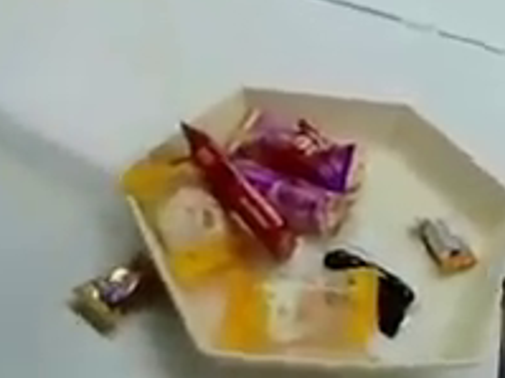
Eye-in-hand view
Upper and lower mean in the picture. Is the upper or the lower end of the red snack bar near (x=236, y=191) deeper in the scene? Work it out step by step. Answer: Ends: upper (x=181, y=127); lower (x=290, y=255)
Axis, lower to upper (right, down, forward): (-0.62, -0.72, 0.30)
Result: Upper.
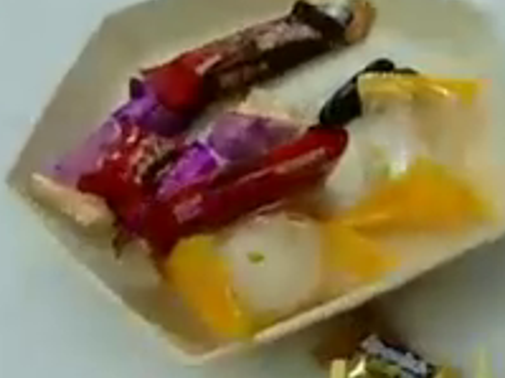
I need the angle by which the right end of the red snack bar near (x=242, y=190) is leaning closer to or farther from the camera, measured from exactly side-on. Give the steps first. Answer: Ends: right (x=350, y=143); left (x=136, y=239)
Axis, left to right (right, down, forward): (0.85, -0.37, 0.36)
Result: 21° farther.
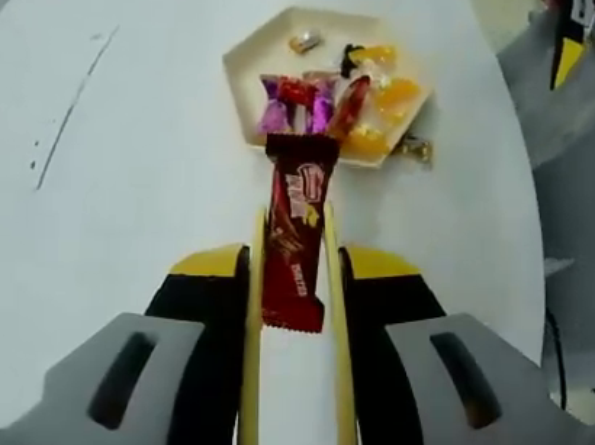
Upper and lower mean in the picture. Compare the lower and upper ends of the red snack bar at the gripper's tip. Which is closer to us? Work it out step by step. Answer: Ends: lower (x=285, y=329); upper (x=301, y=133)
Axis, upper to lower (right, down, forward): (-0.07, 0.98, -0.20)
Result: Lower.
